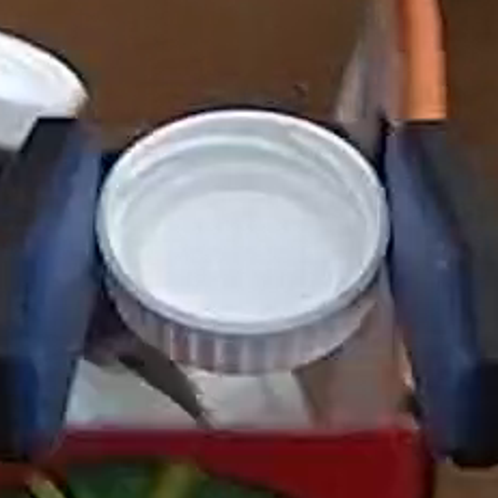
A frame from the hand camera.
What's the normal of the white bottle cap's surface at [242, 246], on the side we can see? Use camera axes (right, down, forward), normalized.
x=0.05, y=-0.45, z=-0.89
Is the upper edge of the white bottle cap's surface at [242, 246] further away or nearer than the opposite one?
further away
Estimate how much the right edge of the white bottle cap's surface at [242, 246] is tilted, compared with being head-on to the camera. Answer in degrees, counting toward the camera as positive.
-3
